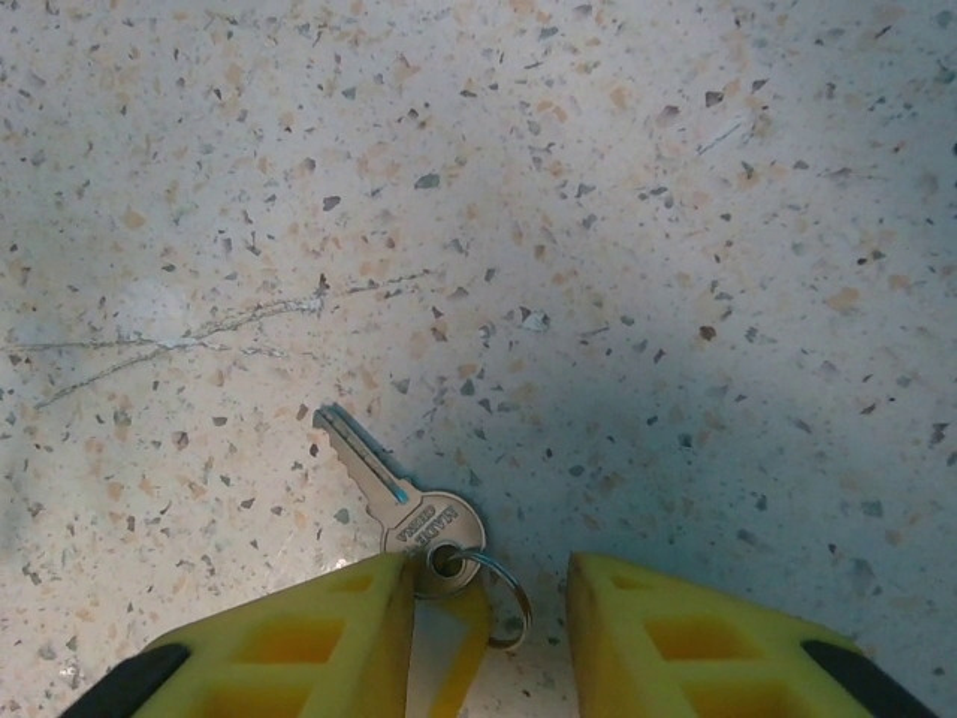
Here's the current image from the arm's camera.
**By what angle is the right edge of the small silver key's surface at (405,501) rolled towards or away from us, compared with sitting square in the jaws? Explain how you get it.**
Normal (right, down, forward): [-0.21, -0.08, -0.97]
Line between the fingertips: [1.00, -0.01, -0.01]
Result: 11° towards

